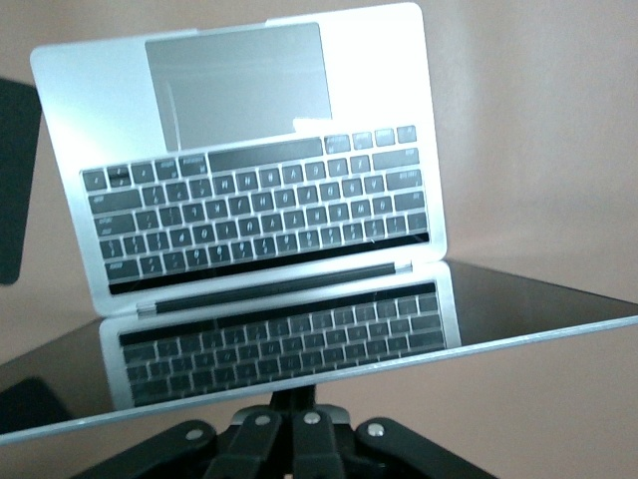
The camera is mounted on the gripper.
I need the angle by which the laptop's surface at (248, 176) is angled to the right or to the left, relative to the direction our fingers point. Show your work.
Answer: Normal (right, down, forward): x=0.09, y=0.12, z=-0.99
Fingers: x=0.01, y=-0.08, z=1.00
Result: 6 deg right
